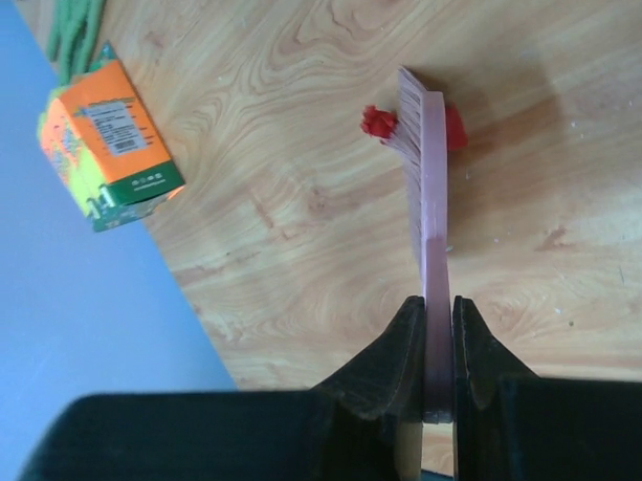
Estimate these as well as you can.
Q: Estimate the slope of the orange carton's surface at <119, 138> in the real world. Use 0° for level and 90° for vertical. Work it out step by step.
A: Normal (right, down, forward): (0.48, -0.15, -0.86)
Up: (-0.75, 0.40, -0.53)
Result: 88°
